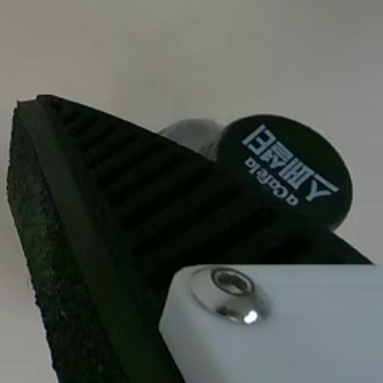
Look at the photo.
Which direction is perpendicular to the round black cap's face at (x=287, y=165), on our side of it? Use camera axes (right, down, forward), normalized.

(0.35, -0.29, -0.89)

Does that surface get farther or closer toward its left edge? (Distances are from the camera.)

Closer.

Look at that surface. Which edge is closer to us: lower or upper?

Lower.

